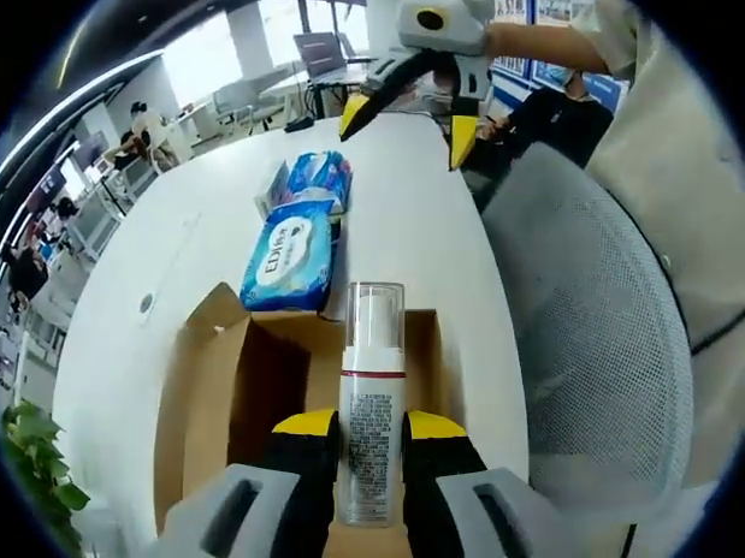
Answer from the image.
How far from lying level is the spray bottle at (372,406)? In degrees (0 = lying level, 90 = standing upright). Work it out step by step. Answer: Ends: upper (377,283); lower (367,525)
Axis, lower to upper (right, down, forward): [0.04, -0.92, 0.40]
Up: [-0.10, -0.58, -0.81]
Result: 12°
